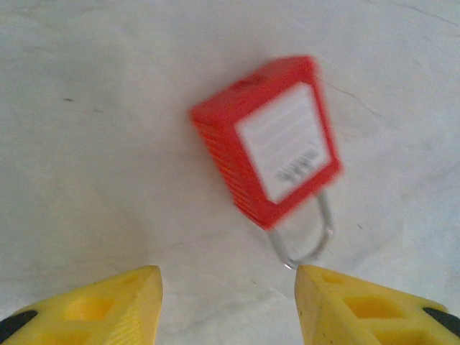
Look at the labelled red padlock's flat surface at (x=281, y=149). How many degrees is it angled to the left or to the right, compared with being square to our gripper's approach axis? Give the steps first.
Normal (right, down, forward): (0.46, 0.28, -0.84)
Fingers: (-0.02, -0.44, 0.90)
Result: 27 degrees right
